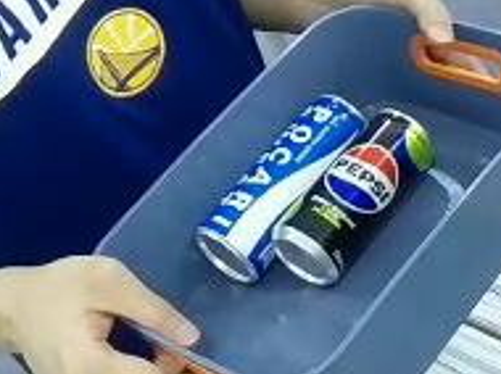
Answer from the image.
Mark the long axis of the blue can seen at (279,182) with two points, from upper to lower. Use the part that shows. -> (345,99) and (215,267)
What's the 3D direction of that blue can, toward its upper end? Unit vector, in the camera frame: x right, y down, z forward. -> (0.58, -0.75, 0.31)
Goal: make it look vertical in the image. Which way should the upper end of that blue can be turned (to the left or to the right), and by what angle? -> Turn it left by 38 degrees
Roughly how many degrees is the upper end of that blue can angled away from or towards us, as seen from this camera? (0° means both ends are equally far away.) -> Away by 20 degrees
